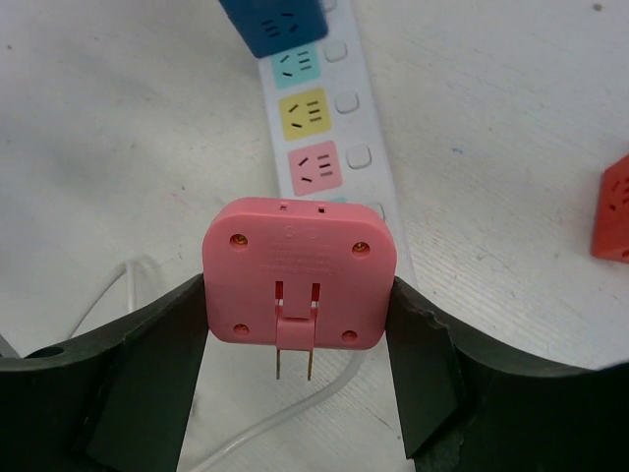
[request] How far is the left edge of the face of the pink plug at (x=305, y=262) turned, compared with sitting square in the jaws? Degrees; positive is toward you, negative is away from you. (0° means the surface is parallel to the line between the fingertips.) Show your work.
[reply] Normal (right, down, forward): (-0.02, 0.42, -0.91)
Line between the fingertips: (1.00, 0.01, 0.00)
Result: -1
